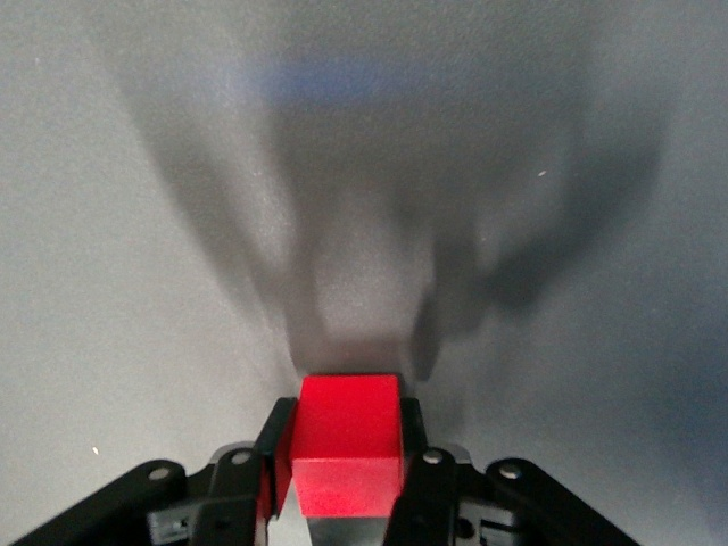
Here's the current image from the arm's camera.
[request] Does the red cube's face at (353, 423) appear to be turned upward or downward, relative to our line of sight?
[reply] Upward.
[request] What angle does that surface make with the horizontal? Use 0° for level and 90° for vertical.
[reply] 90°.
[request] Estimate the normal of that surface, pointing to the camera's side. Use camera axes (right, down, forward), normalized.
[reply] [0.02, -0.84, -0.55]
